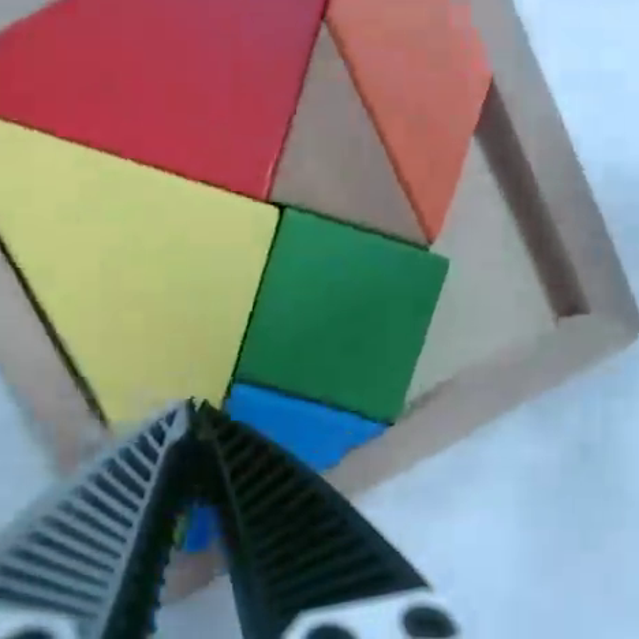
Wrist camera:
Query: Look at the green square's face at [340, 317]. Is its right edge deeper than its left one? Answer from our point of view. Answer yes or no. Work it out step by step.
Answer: Normal (right, down, forward): x=0.26, y=0.16, z=-0.95
Result: yes
